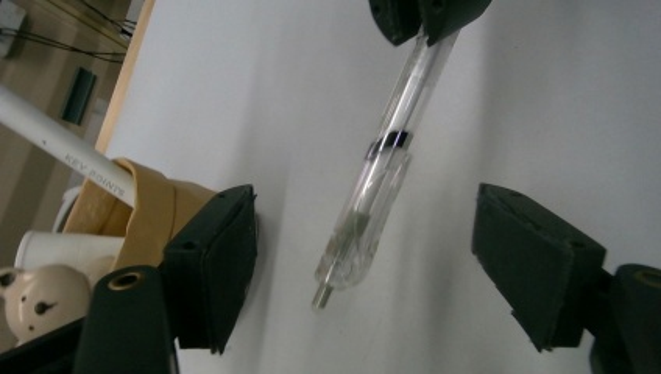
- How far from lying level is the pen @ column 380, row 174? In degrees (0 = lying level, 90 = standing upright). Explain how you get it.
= Ends: upper column 440, row 25; lower column 324, row 312
Axis, lower to upper (right, down, forward): [0.36, -0.93, -0.09]
Up: [-0.54, -0.29, -0.79]
Result: 8 degrees
